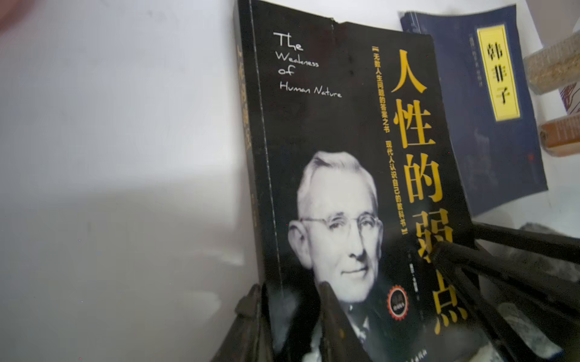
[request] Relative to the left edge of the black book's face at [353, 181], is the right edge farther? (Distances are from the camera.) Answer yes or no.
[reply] yes
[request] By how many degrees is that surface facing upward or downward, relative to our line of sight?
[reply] 11 degrees up
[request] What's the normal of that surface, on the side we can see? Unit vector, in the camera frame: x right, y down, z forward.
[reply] (0.37, -0.15, -0.92)
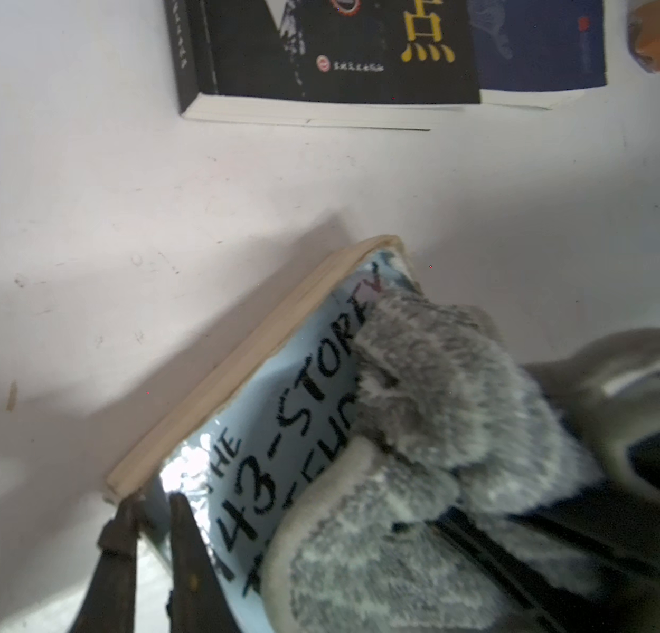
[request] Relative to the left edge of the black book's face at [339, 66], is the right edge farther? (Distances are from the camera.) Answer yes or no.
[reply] yes
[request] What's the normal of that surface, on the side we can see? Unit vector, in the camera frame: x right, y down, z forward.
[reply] (0.72, -0.05, -0.69)
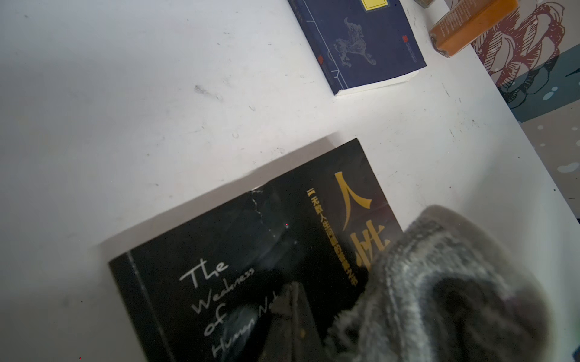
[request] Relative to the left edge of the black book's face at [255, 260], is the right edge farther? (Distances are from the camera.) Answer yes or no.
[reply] yes
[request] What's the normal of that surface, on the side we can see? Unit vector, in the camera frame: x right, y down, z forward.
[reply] (0.38, -0.26, -0.89)
